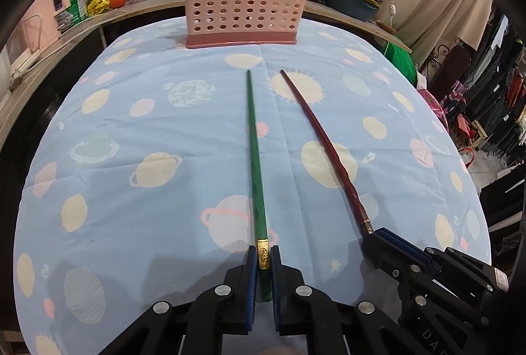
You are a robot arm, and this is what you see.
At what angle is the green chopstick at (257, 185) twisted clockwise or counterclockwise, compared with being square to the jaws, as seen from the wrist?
7 deg counterclockwise.

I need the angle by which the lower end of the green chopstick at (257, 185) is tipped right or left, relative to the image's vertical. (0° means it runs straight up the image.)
5 deg right.

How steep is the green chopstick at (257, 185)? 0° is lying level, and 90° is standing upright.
1 deg.

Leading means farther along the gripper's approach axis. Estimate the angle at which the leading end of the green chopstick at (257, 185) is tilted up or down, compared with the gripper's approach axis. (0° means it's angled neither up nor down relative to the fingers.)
51 deg up.

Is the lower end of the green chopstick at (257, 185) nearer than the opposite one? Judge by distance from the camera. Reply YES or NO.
YES

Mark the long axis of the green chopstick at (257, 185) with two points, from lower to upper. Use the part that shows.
(267, 301) and (248, 70)

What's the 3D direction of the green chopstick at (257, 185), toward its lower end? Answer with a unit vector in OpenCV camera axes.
[0.09, 0.86, -0.50]

